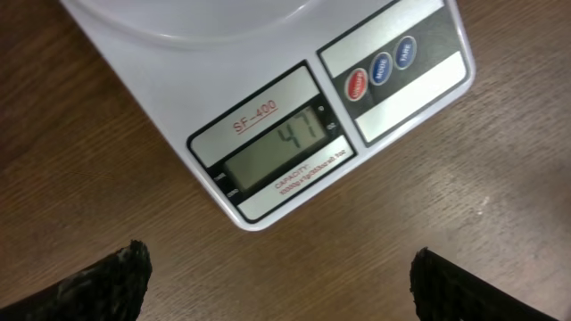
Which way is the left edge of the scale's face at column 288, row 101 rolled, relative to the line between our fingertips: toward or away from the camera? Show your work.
Normal (right, down, forward): x=0.19, y=0.26, z=-0.95
Line between the fingertips: x=1.00, y=0.01, z=0.00
Result: toward
